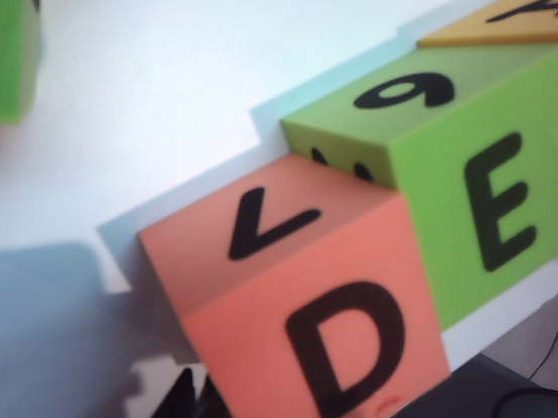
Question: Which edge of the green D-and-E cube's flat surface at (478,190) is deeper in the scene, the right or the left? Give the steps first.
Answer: Normal (right, down, forward): x=0.43, y=0.26, z=-0.86
Result: Right.

